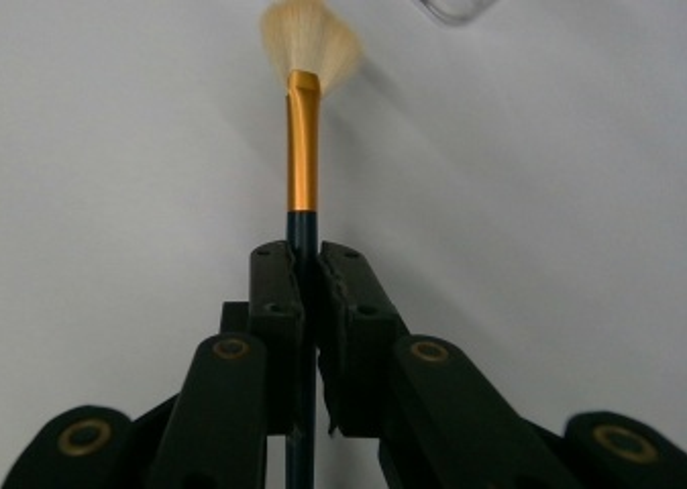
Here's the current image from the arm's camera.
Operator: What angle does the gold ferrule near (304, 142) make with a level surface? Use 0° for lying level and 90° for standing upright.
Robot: 9 deg
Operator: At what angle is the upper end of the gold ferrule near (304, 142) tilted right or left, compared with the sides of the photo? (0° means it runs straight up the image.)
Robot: Left by 2 deg
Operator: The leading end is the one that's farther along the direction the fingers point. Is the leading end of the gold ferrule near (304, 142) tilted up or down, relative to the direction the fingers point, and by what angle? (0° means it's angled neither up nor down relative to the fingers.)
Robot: Up by 71 deg
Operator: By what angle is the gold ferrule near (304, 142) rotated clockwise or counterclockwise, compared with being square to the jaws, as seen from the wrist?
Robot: Counterclockwise by 2 deg
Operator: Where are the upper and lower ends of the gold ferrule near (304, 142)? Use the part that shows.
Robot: (302, 69) and (306, 211)
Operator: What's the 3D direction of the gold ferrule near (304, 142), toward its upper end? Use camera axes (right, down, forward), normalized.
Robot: (-0.03, -1.00, 0.02)
